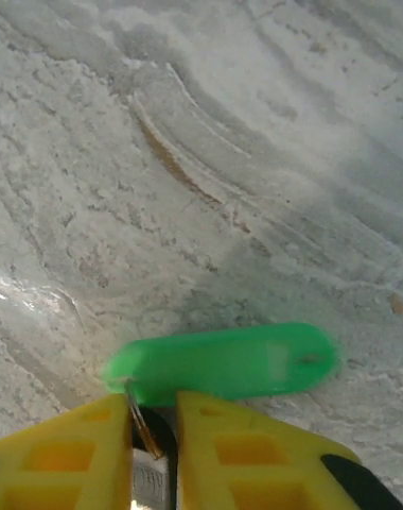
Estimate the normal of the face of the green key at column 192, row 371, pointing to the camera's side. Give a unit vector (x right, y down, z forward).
x=-0.02, y=0.26, z=-0.96
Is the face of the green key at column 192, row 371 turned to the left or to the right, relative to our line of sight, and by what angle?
to the left by 3°
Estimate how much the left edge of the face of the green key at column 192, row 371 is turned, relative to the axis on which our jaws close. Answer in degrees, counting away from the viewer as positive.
8
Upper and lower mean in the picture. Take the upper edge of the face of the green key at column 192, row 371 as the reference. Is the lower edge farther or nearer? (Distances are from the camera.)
farther
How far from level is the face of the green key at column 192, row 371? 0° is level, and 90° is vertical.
3°
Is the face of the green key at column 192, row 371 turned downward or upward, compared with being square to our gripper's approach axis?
upward
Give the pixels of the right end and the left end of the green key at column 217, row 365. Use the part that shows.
column 338, row 357 and column 103, row 373
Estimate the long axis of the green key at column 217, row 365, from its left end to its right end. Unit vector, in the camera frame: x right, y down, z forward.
x=0.99, y=-0.11, z=-0.03
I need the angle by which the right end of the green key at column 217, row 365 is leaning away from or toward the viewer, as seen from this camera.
toward the viewer by 1°
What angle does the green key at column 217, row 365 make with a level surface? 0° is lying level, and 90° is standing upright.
1°
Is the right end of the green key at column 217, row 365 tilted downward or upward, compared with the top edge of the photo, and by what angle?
upward by 4°
